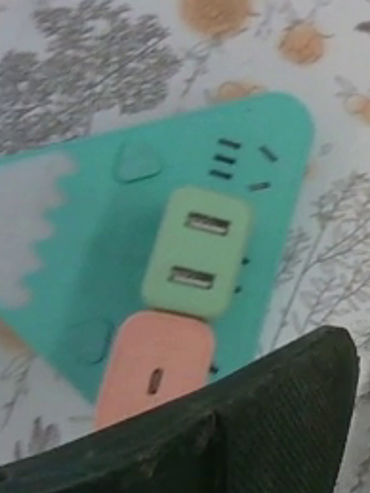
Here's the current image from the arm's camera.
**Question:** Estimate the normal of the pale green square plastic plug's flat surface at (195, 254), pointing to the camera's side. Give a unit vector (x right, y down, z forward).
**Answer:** (-0.04, -0.13, -0.99)

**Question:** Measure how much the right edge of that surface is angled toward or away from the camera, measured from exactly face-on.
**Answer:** toward by 2°

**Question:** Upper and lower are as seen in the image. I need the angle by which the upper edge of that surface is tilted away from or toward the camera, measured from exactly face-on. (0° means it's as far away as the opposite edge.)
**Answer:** away by 7°

